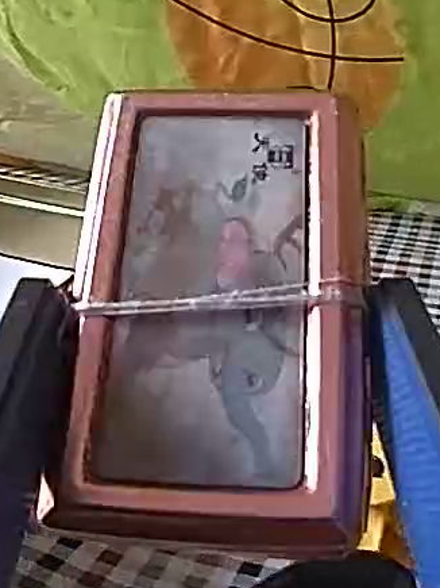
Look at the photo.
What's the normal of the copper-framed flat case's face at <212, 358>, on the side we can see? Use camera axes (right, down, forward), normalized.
(-0.08, -0.43, -0.90)
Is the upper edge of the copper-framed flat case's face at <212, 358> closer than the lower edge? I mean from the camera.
no
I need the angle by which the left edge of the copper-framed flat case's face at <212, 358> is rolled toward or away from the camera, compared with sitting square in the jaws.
away by 5 deg
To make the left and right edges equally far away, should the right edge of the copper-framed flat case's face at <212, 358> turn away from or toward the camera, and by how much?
turn it away from the camera by 5 deg
